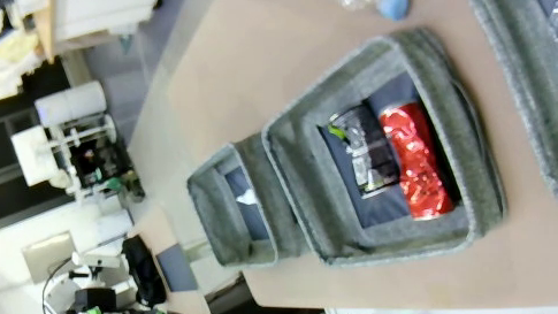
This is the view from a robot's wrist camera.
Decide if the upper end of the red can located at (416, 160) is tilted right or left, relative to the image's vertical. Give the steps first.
Ends: upper (400, 103); lower (430, 218)
Result: Left
